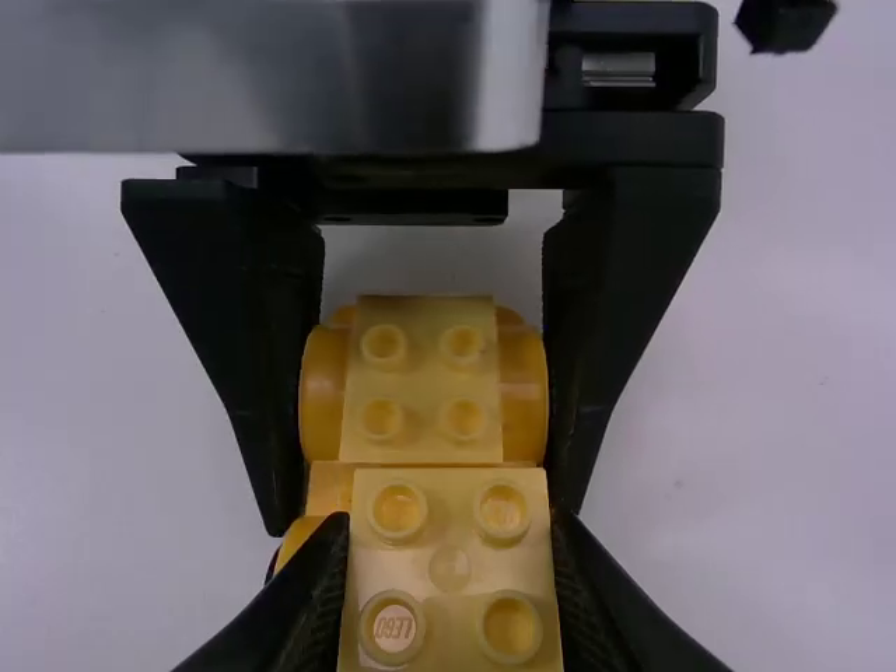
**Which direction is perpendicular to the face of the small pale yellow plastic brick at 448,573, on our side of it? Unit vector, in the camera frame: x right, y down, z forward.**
[0.04, -0.52, -0.85]

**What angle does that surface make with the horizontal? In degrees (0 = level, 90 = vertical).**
2°

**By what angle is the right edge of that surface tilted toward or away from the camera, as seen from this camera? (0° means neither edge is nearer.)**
away from the camera by 3°

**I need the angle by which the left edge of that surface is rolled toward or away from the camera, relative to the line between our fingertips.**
toward the camera by 3°

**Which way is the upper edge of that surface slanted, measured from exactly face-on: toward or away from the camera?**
away from the camera

